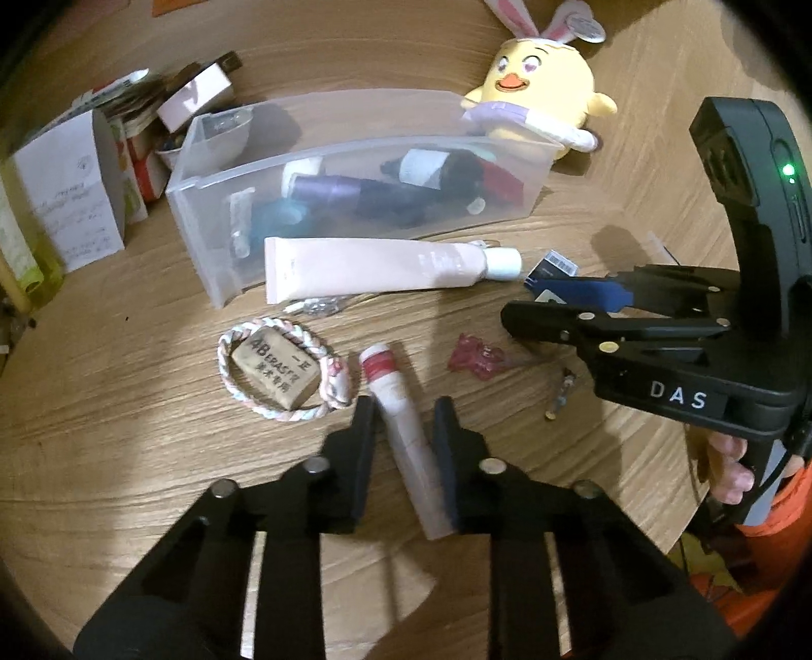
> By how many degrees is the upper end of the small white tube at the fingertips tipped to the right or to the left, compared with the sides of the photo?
Left by 20 deg
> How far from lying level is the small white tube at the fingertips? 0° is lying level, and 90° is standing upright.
2 deg
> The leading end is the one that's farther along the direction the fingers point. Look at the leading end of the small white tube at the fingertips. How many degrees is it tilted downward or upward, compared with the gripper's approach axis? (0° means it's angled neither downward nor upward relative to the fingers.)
Up by 42 deg
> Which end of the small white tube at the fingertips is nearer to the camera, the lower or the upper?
Lower
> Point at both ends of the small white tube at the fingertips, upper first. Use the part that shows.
(374, 345) and (443, 536)
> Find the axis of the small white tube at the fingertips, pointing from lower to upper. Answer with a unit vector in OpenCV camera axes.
(-0.32, -0.80, 0.51)
